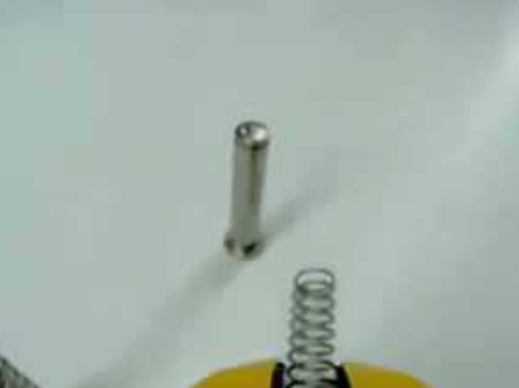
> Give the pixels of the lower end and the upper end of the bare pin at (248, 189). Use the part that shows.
(242, 258) and (254, 120)
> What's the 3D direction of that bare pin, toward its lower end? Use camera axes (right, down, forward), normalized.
(-0.08, 0.71, 0.70)
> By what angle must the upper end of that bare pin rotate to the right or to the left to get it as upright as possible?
0°.
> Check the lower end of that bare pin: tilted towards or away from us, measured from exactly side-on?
Away from us.
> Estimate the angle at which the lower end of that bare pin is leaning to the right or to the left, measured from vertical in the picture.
To the left by 5°.
